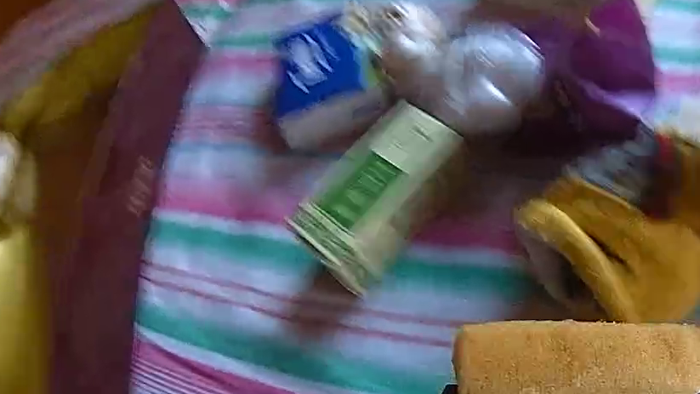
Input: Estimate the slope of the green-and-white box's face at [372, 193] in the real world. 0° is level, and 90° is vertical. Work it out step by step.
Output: Normal (right, down, forward): x=-0.35, y=-0.45, z=-0.82
Up: x=-0.38, y=-0.51, z=-0.77
Result: 5 degrees
